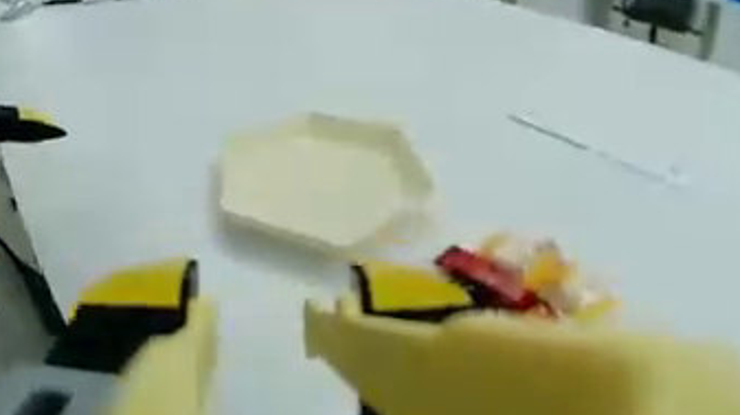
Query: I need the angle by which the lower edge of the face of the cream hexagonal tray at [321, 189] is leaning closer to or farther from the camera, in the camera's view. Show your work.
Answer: Normal (right, down, forward): x=0.10, y=-0.76, z=-0.65
Result: 51° closer to the camera.
